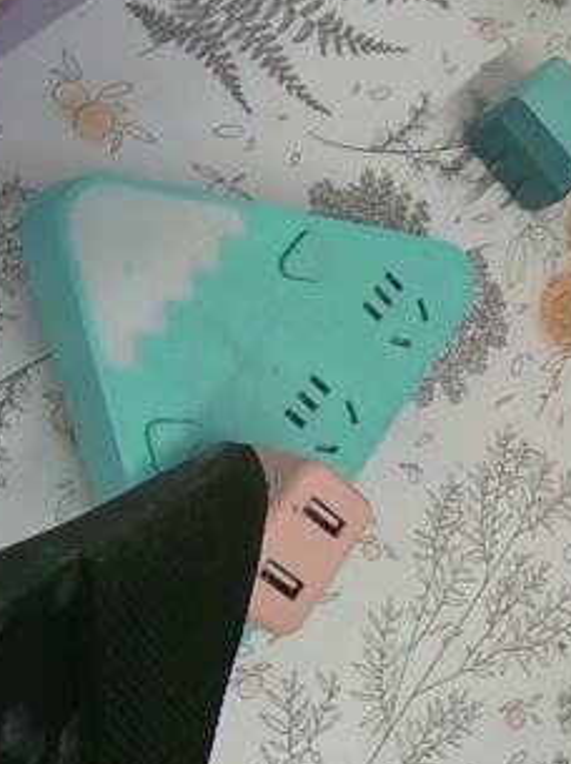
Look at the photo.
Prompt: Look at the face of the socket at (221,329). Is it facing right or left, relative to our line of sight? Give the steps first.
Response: Normal (right, down, forward): (0.48, 0.00, -0.88)
Result: right

